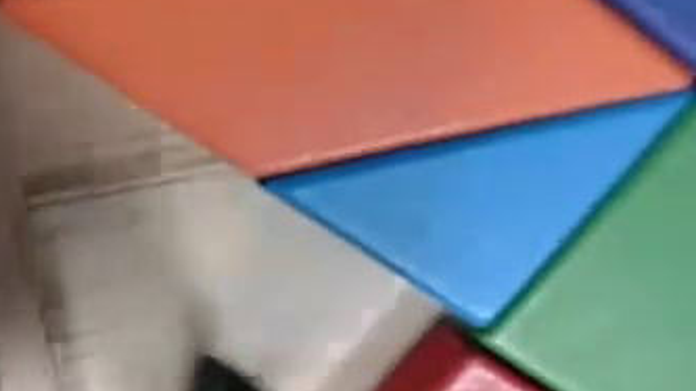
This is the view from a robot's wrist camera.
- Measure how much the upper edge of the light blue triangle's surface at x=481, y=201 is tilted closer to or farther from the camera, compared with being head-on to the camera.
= Closer by 20 degrees
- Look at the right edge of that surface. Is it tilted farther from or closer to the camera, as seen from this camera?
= Farther
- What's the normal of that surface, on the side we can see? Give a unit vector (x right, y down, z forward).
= (0.30, 0.30, -0.91)
